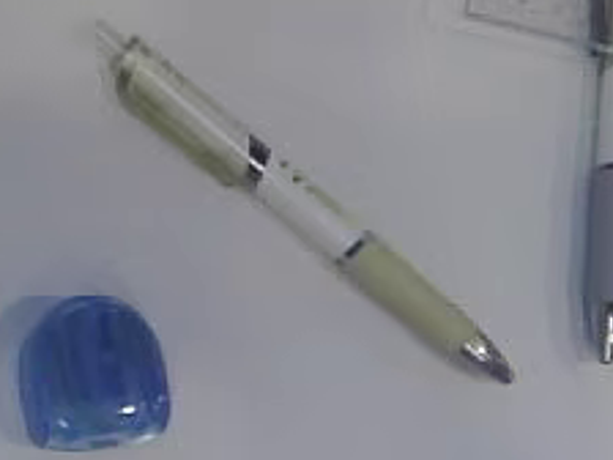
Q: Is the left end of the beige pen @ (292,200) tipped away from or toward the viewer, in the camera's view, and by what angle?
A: Toward by 4°
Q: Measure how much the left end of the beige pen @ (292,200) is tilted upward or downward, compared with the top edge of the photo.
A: Up by 39°
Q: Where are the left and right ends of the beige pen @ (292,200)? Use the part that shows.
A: (89,35) and (512,379)
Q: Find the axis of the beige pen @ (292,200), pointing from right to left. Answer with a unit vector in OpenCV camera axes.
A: x=-0.74, y=-0.66, z=-0.09
